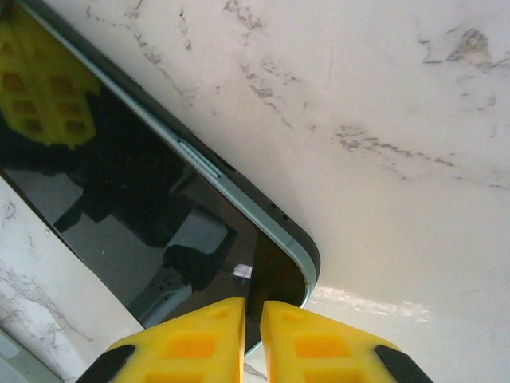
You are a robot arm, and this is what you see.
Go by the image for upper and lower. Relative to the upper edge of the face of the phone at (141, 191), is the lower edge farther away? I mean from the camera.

Yes.

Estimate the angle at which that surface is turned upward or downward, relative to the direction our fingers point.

Upward by 6°.

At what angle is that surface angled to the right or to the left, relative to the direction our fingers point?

To the left by 23°.

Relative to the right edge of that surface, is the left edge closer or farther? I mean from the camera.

Farther.

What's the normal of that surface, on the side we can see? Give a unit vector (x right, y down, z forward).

[-0.40, 0.28, -0.87]

